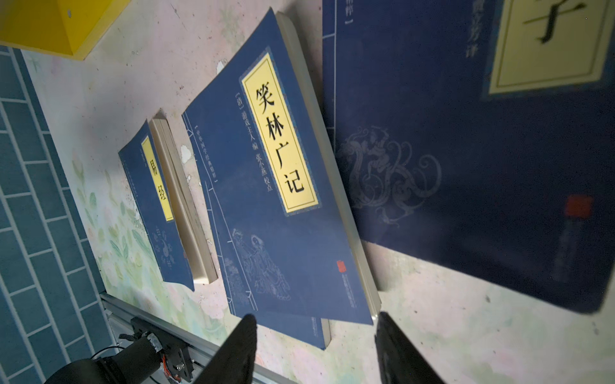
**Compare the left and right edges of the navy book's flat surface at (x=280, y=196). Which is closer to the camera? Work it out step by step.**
Normal (right, down, forward): [-0.58, 0.25, -0.77]
Result: Right.

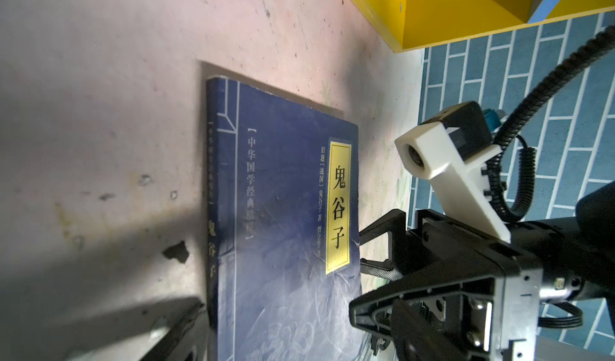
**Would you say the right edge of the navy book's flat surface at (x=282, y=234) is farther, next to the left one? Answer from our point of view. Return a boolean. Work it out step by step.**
Normal (right, down, forward): [0.79, 0.05, -0.61]
Result: True

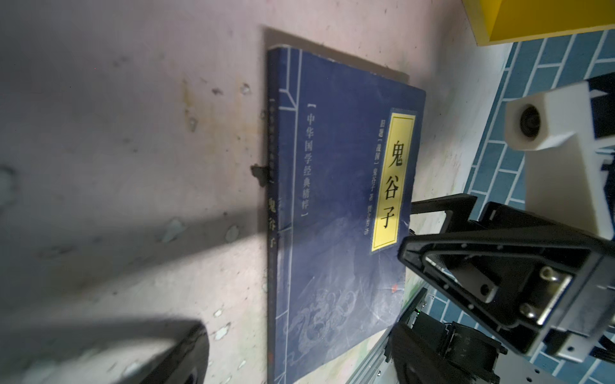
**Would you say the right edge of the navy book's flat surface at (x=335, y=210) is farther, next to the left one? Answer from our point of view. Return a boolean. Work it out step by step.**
Normal (right, down, forward): [0.63, 0.24, -0.74]
Result: True

